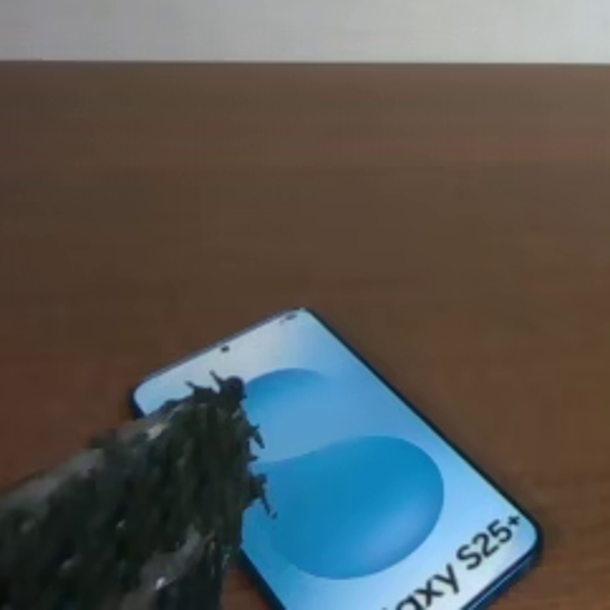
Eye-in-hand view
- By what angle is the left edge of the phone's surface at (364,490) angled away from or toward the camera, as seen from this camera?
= 9° away.
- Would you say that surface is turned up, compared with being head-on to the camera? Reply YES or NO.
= YES
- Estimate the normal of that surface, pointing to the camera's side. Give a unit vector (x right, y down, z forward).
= [-0.14, -0.75, -0.64]
